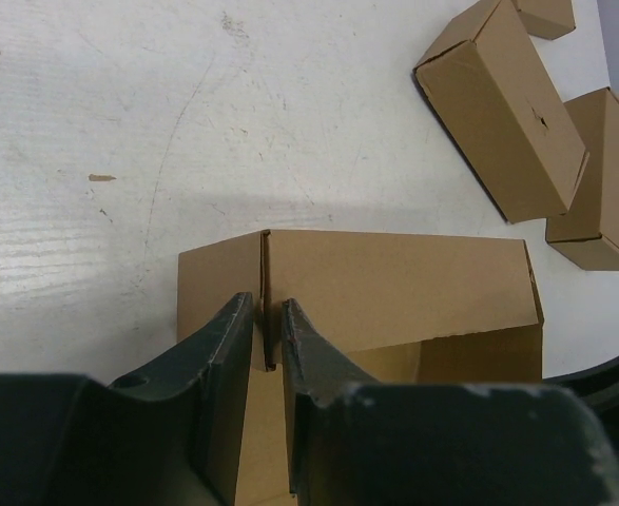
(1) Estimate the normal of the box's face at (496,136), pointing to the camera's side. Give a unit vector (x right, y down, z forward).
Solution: [-0.42, 0.71, -0.57]
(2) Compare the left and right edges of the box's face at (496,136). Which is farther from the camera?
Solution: left
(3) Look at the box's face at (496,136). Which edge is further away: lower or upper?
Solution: lower
